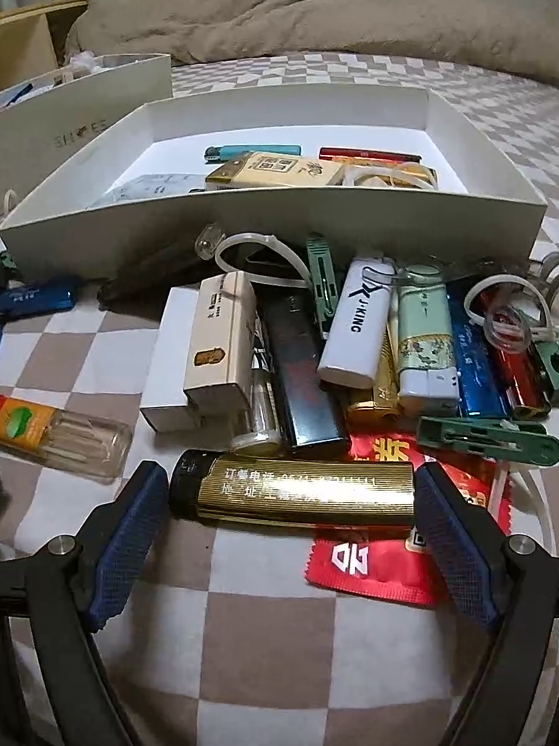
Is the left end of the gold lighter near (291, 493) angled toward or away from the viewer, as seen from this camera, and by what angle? 6 degrees away from the viewer
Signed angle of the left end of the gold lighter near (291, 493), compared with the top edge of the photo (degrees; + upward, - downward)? 3
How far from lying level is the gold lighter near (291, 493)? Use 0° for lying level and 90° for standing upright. 1 degree
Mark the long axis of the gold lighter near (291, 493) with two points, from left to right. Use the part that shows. (170, 482) and (413, 496)
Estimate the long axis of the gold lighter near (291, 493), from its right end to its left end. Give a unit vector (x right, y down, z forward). x=-0.99, y=-0.03, z=0.13
